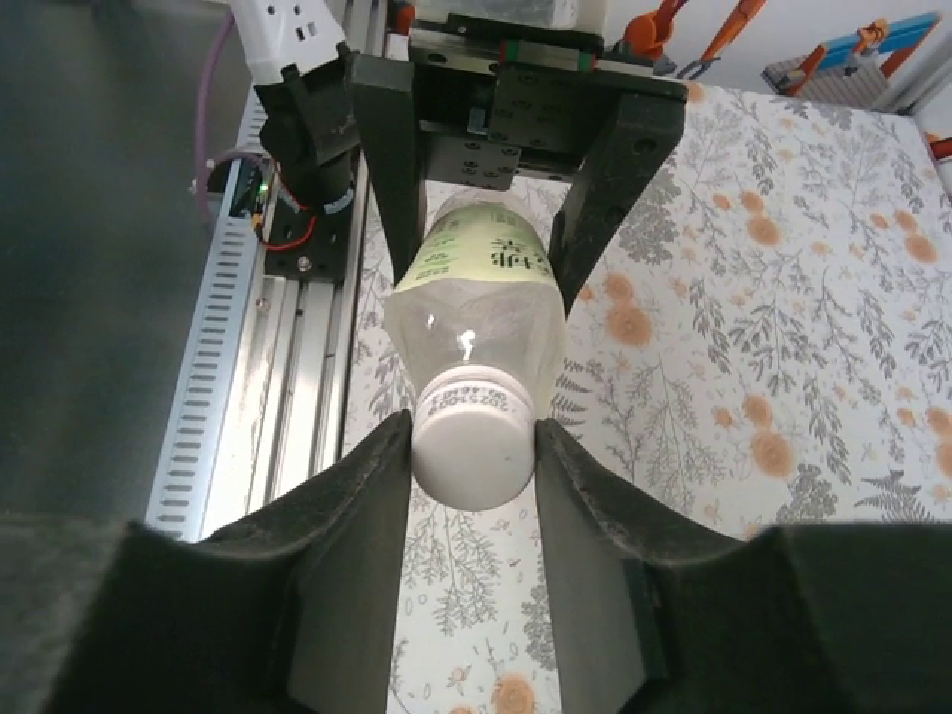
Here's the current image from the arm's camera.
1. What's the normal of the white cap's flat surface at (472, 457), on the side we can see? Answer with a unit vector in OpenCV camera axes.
(-0.04, 0.37, -0.93)
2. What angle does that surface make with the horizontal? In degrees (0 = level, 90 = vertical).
49 degrees
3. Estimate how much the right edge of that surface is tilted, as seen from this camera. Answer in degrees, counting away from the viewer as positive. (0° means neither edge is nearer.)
-3
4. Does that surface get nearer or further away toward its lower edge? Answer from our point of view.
further away
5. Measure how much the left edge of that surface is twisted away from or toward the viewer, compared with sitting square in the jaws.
2 degrees away
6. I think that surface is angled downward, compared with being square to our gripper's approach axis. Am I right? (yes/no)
no
